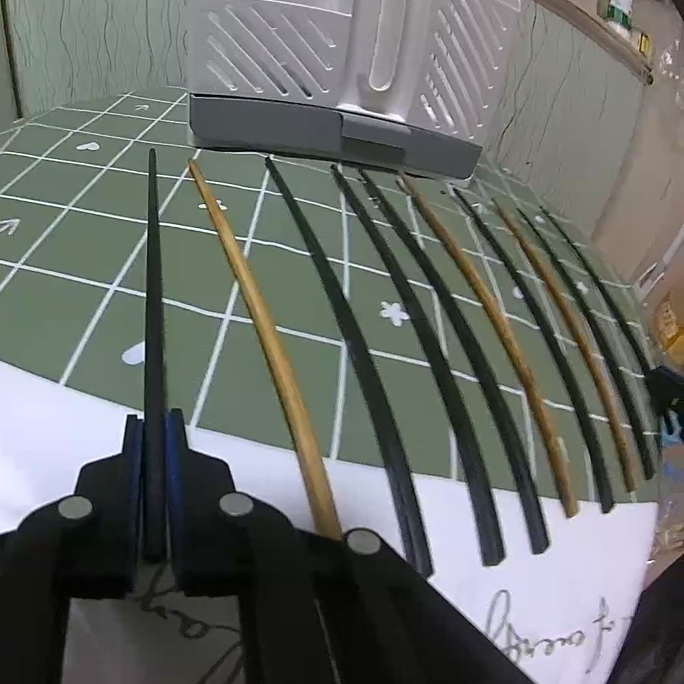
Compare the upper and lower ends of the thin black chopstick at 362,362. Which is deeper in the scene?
the upper end
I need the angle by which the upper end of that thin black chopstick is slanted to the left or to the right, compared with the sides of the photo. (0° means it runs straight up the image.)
20 deg to the left
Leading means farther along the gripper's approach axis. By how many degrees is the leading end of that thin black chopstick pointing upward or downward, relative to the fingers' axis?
34 deg upward
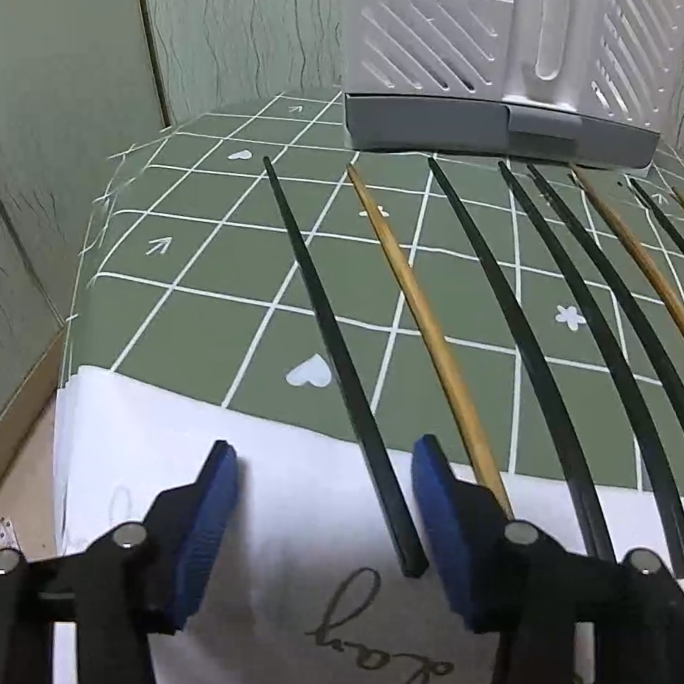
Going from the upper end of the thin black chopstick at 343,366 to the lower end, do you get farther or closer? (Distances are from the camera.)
closer
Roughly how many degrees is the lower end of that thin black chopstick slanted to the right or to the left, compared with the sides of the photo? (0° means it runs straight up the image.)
20 deg to the right
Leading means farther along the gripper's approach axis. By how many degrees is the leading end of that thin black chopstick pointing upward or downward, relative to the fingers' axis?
33 deg upward
